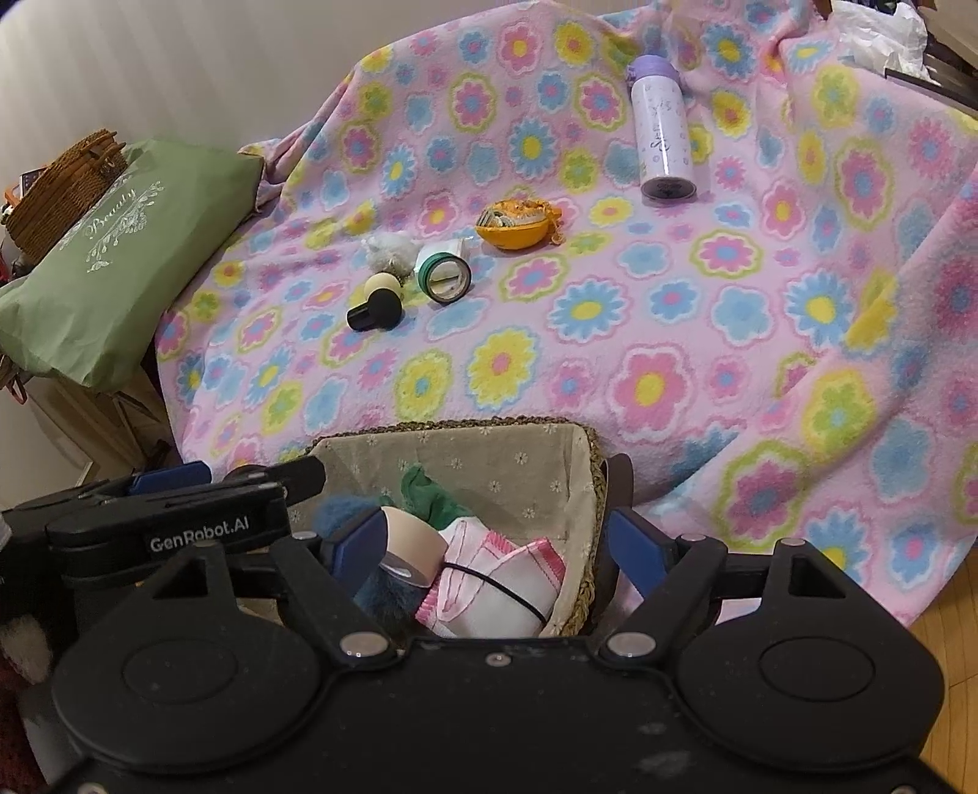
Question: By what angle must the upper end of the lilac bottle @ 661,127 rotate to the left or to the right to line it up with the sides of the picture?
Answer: turn it to the right by 8°

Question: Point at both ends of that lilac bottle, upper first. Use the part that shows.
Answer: 648,54 and 670,200

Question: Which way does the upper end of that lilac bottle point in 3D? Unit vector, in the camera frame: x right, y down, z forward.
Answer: (0.03, -1.00, 0.01)

